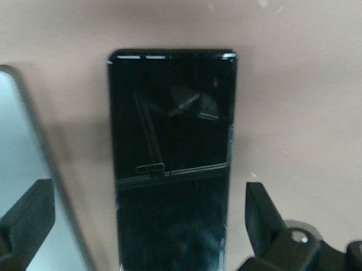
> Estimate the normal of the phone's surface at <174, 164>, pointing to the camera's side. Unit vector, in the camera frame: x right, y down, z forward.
x=0.05, y=0.49, z=-0.87
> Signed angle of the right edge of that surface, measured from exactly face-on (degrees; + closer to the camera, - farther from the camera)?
-2
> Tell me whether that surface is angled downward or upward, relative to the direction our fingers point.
down
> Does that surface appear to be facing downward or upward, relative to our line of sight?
down
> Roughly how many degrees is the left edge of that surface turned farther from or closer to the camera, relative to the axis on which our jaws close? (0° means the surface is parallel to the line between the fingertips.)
closer by 1°
